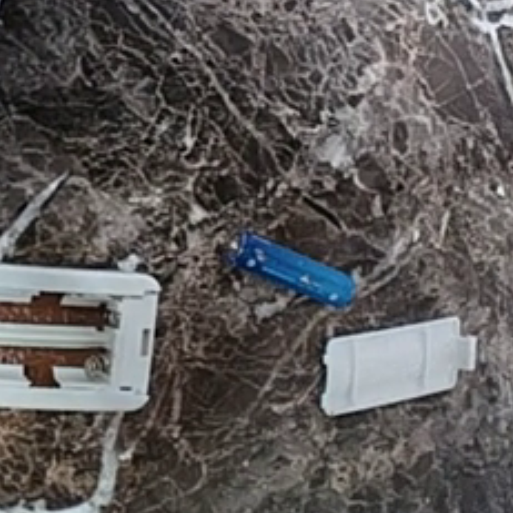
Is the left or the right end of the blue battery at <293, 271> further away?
right

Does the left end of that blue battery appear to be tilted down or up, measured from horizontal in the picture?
up

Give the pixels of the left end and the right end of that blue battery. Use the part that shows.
<232, 245> and <353, 296>

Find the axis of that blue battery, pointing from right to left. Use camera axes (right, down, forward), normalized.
(-0.82, -0.35, -0.45)

